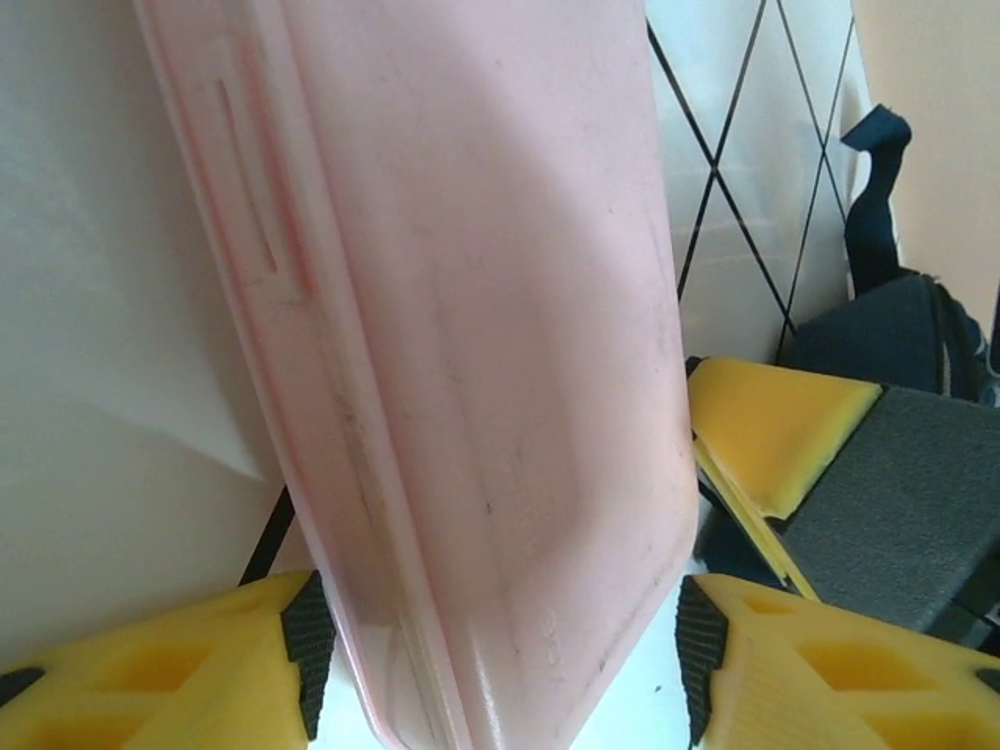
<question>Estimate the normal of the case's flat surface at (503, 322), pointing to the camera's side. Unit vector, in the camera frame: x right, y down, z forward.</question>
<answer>x=0.74, y=0.03, z=-0.67</answer>
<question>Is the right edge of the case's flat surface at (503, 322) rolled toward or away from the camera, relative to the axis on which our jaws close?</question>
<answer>Away.</answer>
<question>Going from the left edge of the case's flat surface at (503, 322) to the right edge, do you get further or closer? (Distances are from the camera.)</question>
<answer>Further.</answer>
